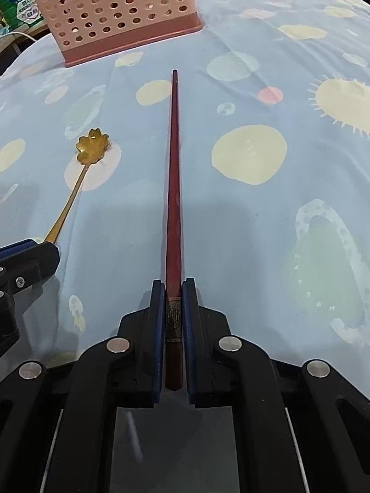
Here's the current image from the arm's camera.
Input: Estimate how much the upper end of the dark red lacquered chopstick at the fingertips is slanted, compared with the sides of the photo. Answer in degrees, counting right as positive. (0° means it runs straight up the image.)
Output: 0
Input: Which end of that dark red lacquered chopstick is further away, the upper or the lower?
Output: the upper end
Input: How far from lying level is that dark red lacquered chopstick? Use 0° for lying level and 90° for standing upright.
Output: 3 deg
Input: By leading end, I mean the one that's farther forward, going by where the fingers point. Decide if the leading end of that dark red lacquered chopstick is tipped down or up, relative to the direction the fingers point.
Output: up
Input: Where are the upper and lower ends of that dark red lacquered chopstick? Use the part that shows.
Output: (174, 70) and (173, 390)
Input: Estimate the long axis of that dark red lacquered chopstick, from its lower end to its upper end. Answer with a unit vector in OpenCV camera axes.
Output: (-0.02, -0.87, 0.50)
